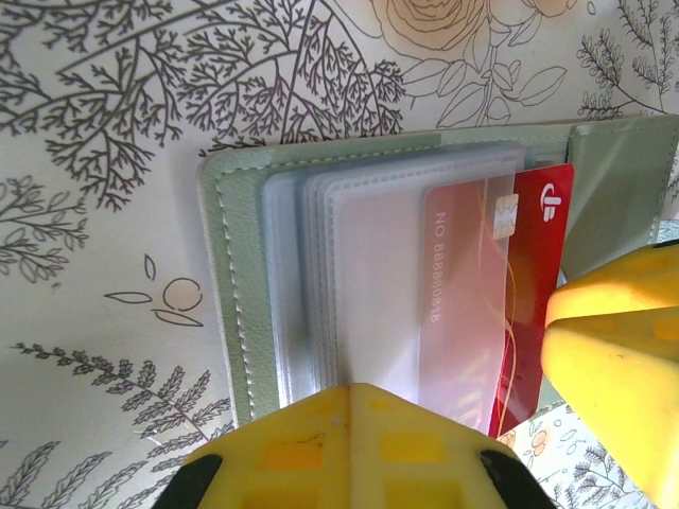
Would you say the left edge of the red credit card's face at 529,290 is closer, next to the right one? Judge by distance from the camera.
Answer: Yep
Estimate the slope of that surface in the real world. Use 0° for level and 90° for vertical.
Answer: 1°
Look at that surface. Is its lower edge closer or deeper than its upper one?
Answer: Deeper
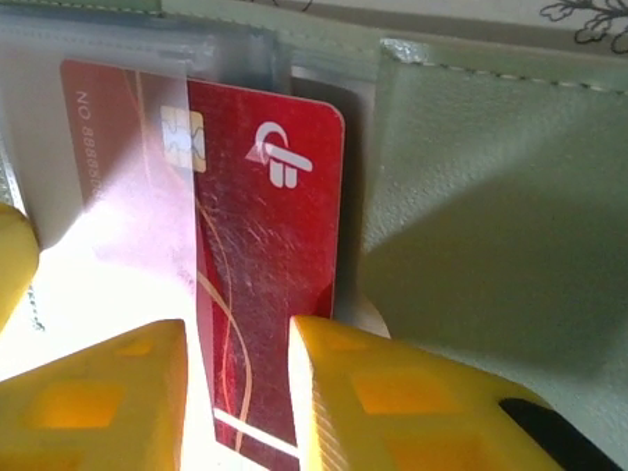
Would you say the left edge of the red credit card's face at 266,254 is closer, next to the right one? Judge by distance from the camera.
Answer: Nope
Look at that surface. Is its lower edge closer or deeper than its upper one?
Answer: Deeper
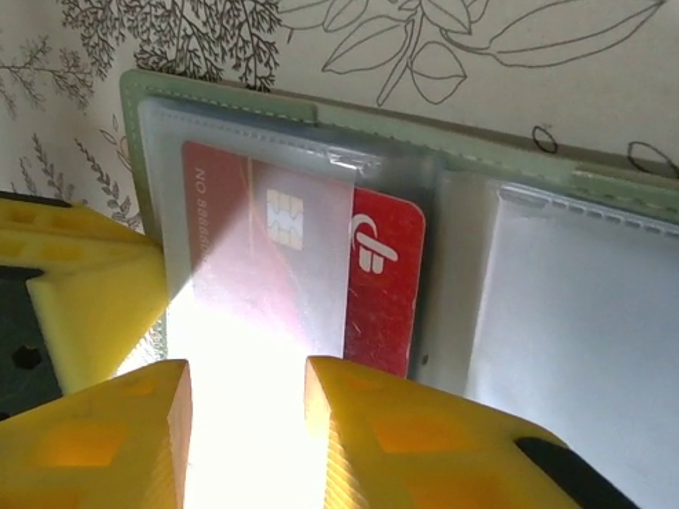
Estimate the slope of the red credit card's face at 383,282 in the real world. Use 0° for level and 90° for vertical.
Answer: 3°
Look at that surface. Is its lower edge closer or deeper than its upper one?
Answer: Deeper
